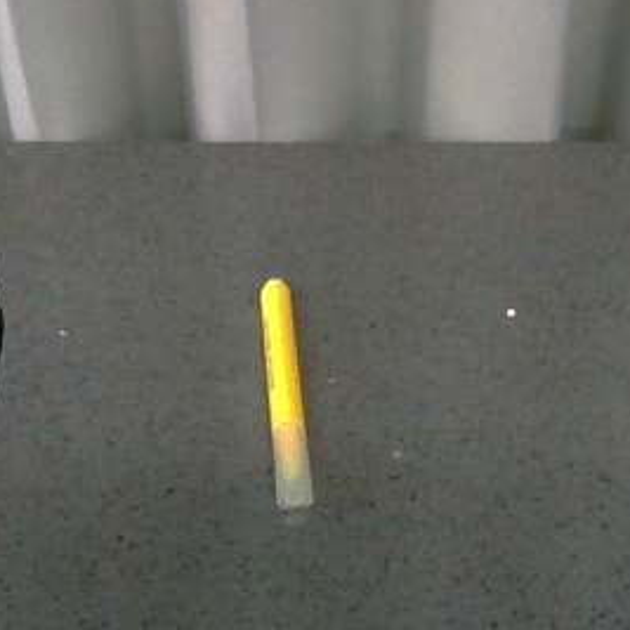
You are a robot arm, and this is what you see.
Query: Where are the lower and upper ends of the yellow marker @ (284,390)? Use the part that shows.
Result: (295,508) and (273,279)
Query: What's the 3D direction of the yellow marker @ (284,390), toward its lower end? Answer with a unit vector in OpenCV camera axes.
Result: [0.10, 0.71, -0.70]
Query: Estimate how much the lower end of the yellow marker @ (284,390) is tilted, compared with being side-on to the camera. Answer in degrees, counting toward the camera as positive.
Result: 41
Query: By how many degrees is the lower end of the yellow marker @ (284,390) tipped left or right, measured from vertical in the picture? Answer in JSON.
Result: {"direction": "right", "degrees": 6}
